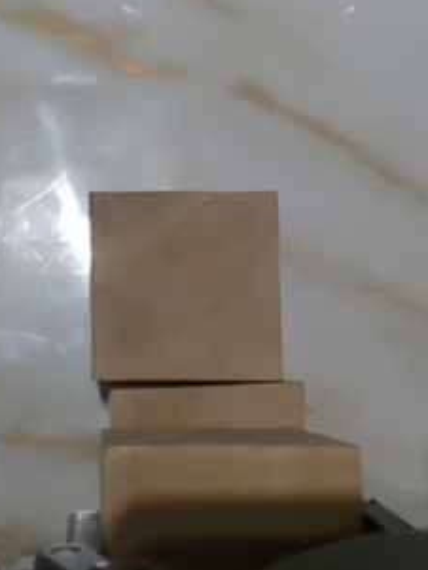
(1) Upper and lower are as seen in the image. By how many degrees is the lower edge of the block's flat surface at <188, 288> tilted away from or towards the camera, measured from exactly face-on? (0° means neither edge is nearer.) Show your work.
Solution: Normal (right, down, forward): x=0.12, y=-0.11, z=-0.99
Result: towards by 6 degrees
